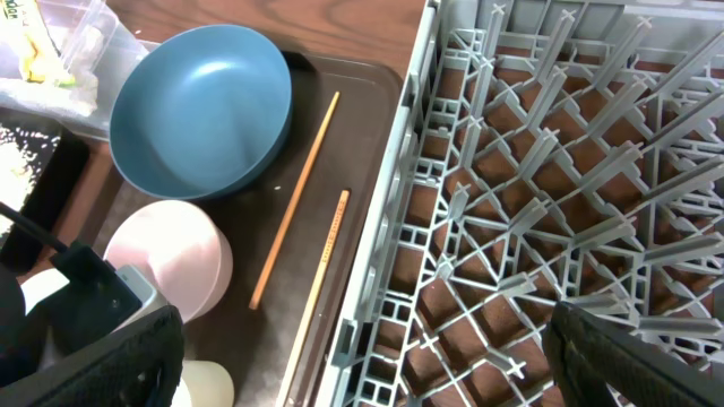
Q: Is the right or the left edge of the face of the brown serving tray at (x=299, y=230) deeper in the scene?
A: The left edge
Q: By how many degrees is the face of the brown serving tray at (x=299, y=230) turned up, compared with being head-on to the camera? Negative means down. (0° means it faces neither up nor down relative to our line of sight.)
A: 14
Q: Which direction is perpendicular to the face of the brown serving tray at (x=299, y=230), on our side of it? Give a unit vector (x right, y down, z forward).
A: x=-0.17, y=-0.30, z=-0.94
